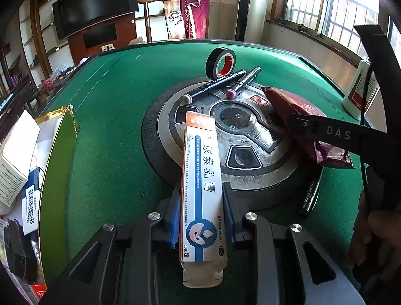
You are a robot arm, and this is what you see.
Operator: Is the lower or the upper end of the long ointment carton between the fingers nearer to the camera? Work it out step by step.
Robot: Ends: upper 199,111; lower 204,287
Axis, lower to upper (right, down, forward): (-0.02, -0.84, 0.55)
Result: the lower end
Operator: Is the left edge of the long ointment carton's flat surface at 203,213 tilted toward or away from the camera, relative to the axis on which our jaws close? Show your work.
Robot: Normal (right, down, forward): (0.24, -0.55, -0.80)
Line between the fingertips: (1.00, 0.01, 0.01)
Result: toward the camera
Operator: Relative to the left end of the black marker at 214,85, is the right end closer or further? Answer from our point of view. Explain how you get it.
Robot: Ends: right 246,72; left 182,100
Axis, left to right (right, down, forward): (0.73, -0.55, 0.40)
Result: further
